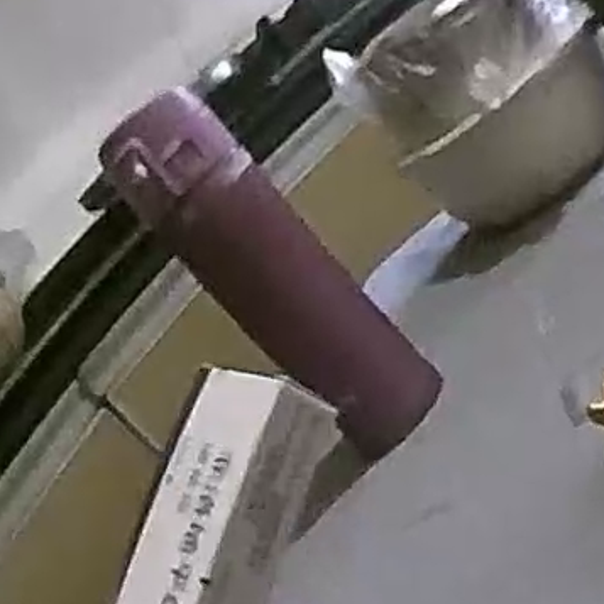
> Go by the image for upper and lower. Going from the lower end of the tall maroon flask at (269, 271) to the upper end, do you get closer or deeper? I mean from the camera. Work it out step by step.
Ends: upper (131, 113); lower (417, 424)
Axis, lower to upper (right, down, forward): x=-0.69, y=-0.69, z=-0.19
Result: Closer.
